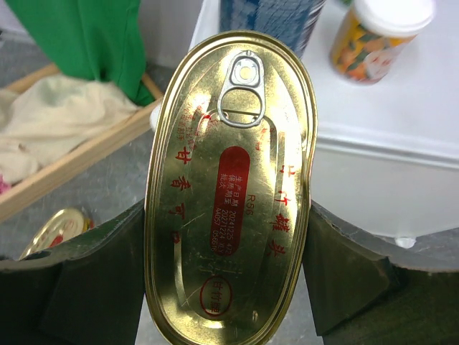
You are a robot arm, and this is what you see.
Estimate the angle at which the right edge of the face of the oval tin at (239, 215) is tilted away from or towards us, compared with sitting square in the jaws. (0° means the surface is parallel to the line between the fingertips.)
towards by 1°
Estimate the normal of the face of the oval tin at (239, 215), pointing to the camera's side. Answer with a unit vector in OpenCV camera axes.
x=-0.02, y=0.02, z=-1.00
